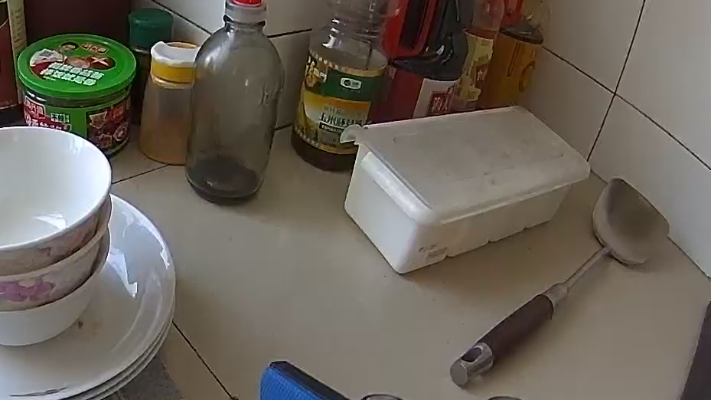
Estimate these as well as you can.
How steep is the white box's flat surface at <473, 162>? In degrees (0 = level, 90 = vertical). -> 1 degree.
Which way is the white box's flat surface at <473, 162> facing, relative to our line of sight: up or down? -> Up.
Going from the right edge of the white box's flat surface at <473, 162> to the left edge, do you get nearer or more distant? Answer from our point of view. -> Nearer.
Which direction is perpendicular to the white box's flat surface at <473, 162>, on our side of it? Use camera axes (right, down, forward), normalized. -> x=0.28, y=-0.77, z=-0.57
